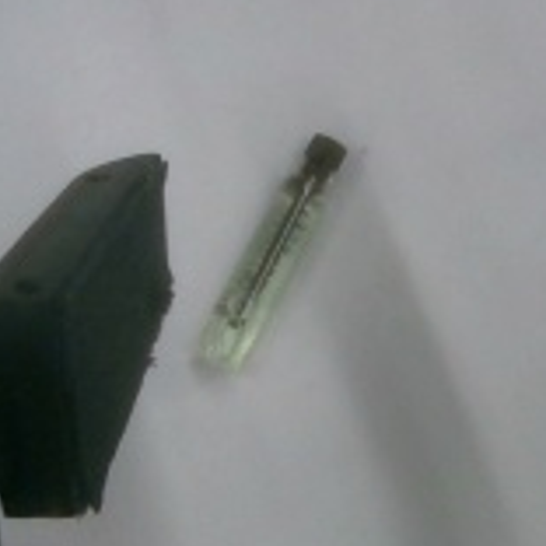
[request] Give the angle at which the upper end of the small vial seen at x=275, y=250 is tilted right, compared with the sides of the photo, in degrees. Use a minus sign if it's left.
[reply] 27
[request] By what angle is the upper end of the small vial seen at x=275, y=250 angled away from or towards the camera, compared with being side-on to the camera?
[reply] 3° away.
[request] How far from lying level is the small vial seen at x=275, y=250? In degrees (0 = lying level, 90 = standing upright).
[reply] 3°.
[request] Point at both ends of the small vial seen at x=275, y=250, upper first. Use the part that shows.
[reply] x=332, y=138 and x=215, y=365
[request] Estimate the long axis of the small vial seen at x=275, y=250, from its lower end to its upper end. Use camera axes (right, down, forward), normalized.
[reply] x=0.46, y=-0.89, z=0.03
